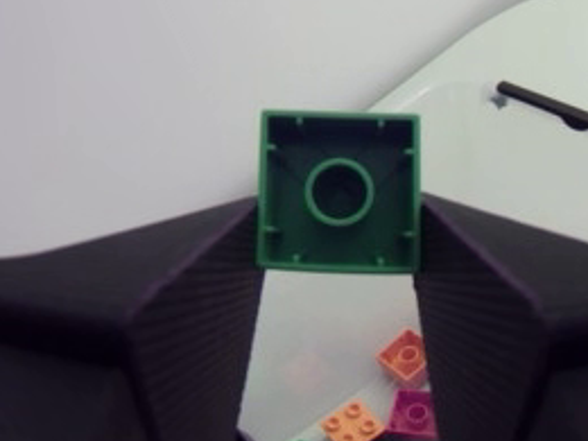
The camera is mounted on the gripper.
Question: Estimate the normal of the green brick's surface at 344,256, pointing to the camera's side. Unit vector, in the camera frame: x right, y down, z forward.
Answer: (-0.10, 0.02, -0.99)

